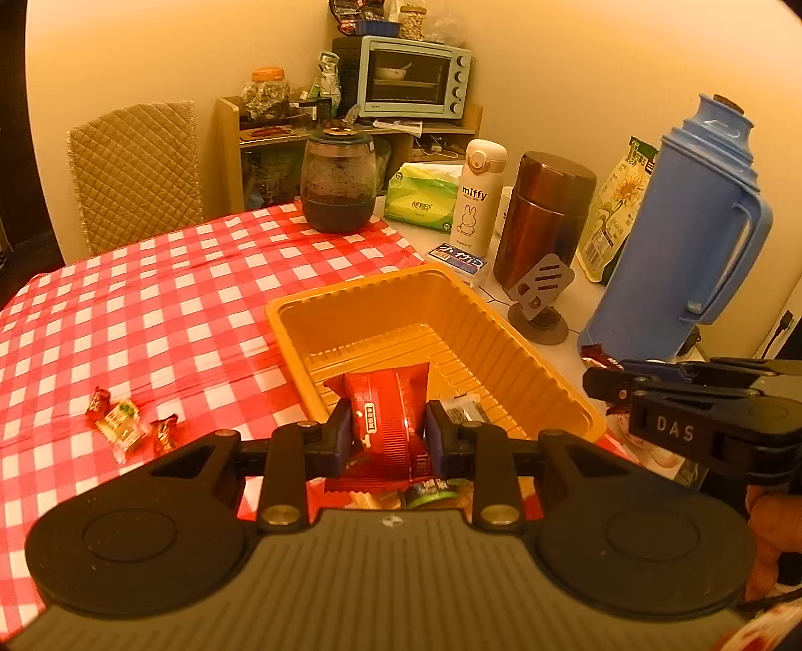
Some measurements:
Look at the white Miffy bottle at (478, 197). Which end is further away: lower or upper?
Lower.
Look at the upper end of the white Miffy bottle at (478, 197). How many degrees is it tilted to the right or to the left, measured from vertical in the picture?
Right by 12°.
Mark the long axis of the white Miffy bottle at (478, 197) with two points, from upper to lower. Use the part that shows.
(490, 141) and (466, 253)
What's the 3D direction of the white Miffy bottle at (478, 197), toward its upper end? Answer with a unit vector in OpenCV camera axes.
x=0.11, y=-0.75, z=-0.65
